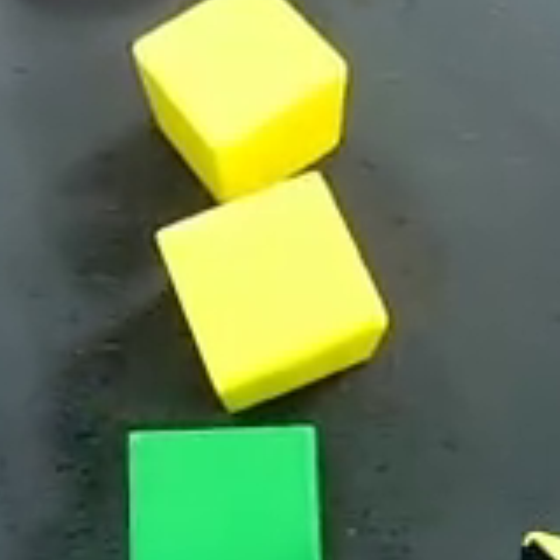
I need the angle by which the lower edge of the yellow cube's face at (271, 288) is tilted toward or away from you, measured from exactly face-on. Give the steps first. Normal (right, down, forward): [-0.04, -0.28, -0.96]
Result: Toward me by 16°
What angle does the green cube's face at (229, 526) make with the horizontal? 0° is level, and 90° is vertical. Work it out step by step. Normal (right, down, forward): [-0.03, -0.29, -0.96]
Up: [-0.02, -0.29, -0.96]
Result: 1°
